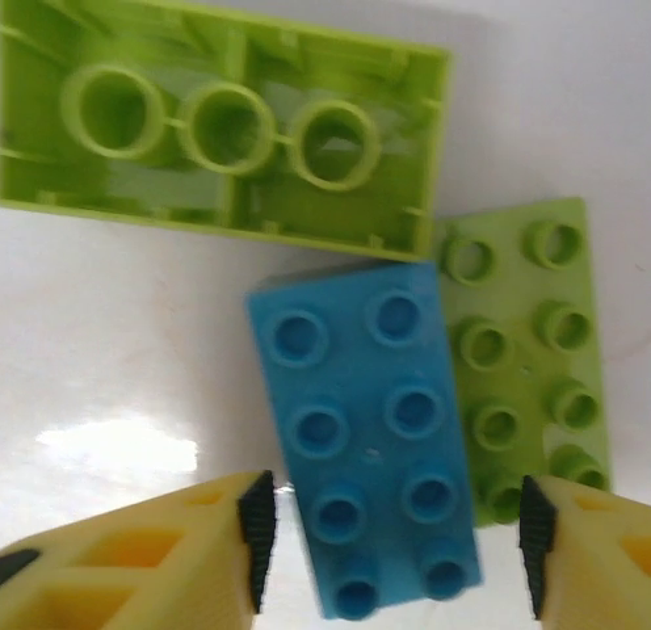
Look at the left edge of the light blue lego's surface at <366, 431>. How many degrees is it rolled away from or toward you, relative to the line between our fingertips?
Toward by 7°
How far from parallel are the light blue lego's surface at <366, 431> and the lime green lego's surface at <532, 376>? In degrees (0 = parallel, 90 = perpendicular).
2°
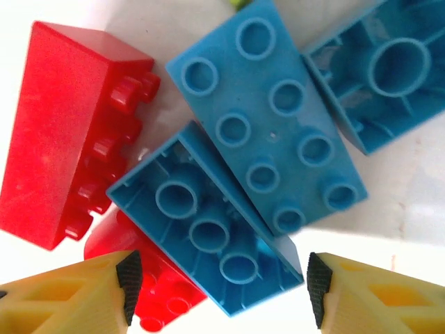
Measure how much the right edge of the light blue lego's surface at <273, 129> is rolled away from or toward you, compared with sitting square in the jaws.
Toward by 5°
